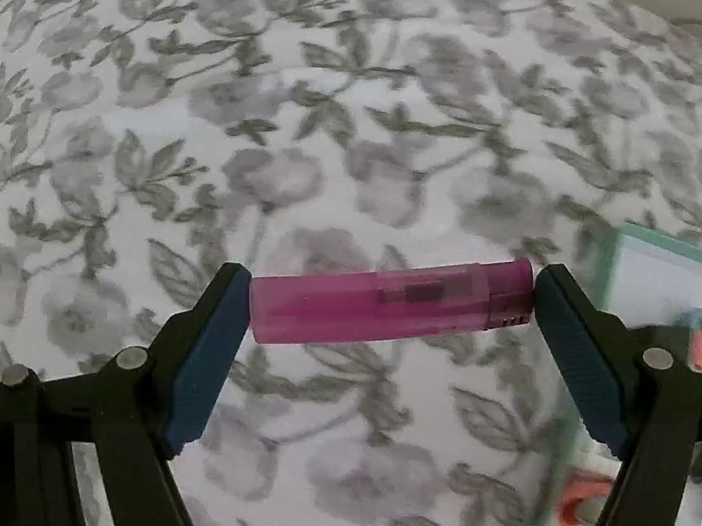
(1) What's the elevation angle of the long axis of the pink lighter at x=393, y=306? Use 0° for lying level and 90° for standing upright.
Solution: 7 degrees.
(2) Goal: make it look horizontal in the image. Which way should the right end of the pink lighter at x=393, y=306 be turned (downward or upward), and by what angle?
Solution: Turn it 5 degrees down.
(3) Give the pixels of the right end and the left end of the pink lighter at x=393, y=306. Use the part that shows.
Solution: x=535, y=288 and x=250, y=313
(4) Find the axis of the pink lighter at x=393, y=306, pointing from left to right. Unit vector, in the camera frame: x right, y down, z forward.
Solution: [0.99, -0.08, -0.09]
